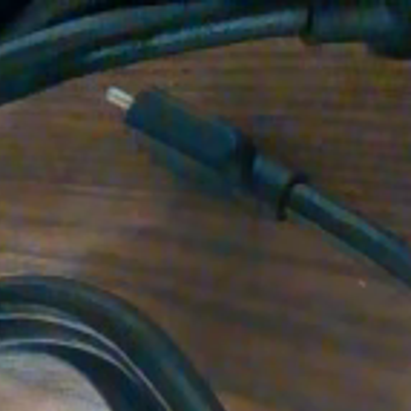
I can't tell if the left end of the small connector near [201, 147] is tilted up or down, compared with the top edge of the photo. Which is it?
Up.
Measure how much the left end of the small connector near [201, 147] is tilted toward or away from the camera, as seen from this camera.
29° away from the camera.
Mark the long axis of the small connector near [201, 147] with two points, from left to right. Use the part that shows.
[107, 93] and [292, 199]
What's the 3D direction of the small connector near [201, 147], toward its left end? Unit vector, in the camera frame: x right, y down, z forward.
x=-0.77, y=-0.45, z=0.45
